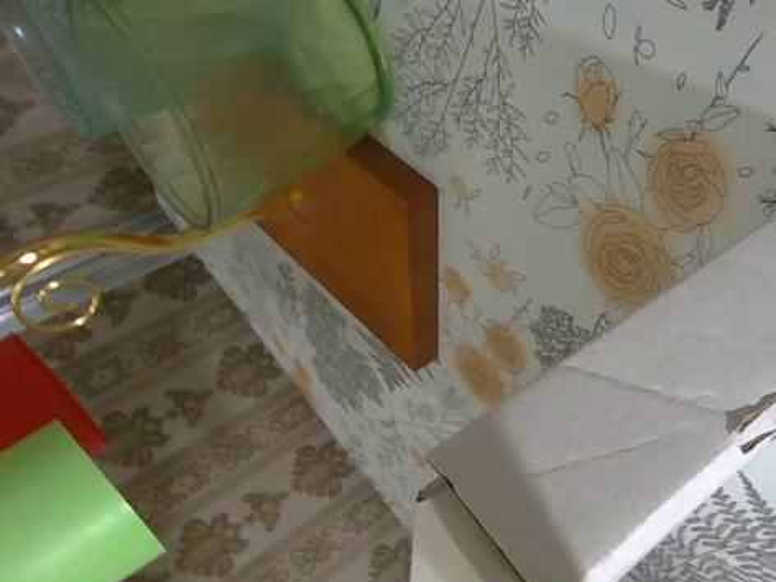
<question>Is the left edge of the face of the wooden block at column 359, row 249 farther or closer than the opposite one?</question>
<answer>farther</answer>
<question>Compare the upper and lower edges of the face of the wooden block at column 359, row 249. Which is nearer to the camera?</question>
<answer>upper</answer>
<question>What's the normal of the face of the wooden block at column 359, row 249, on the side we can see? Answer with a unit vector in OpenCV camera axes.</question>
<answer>x=-0.79, y=0.47, z=-0.40</answer>
